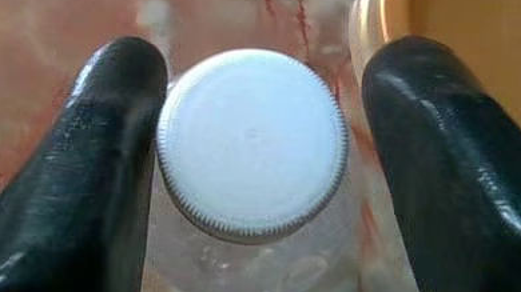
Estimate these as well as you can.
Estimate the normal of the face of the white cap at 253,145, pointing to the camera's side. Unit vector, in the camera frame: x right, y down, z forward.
(0.05, -0.28, -0.96)
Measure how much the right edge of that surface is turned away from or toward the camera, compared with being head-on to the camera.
away from the camera by 2°
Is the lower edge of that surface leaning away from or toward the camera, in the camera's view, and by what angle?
toward the camera by 16°
